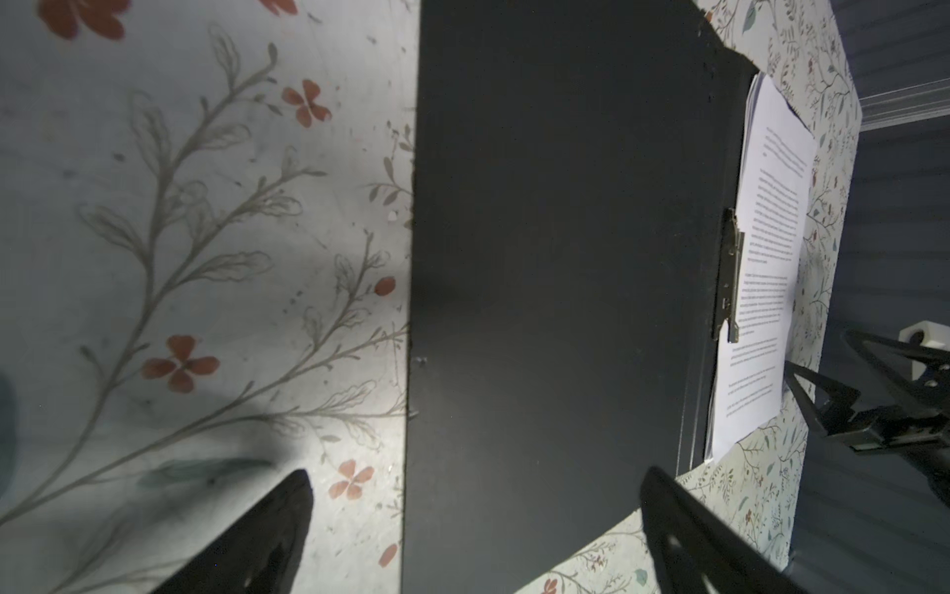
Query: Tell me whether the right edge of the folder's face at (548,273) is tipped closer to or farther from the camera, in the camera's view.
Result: farther
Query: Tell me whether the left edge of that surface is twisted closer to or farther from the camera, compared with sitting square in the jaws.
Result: closer
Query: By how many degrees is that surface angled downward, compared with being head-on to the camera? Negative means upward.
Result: 5
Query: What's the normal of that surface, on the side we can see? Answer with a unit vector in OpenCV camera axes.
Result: (0.57, 0.11, -0.82)
